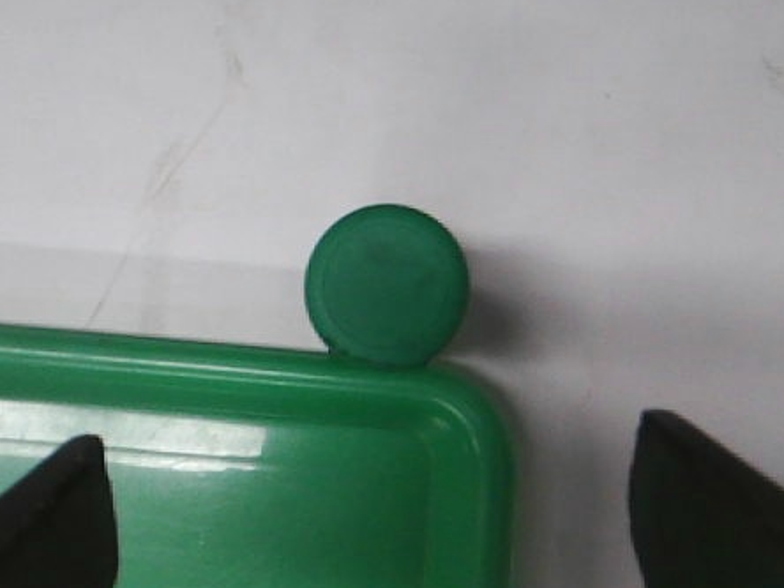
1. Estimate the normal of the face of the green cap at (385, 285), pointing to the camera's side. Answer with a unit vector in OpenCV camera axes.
x=0.05, y=-0.09, z=-0.99
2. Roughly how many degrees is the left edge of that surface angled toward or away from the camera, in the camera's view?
3° toward the camera
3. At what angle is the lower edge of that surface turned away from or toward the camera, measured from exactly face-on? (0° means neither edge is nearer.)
6° toward the camera
